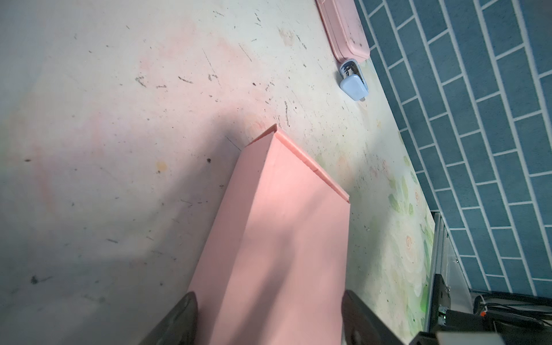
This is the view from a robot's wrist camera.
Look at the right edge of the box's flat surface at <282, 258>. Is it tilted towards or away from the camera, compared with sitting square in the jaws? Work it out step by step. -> Normal (right, down, forward): [0.65, -0.26, -0.71]
Line between the fingertips: [1.00, 0.00, 0.05]
Result: away
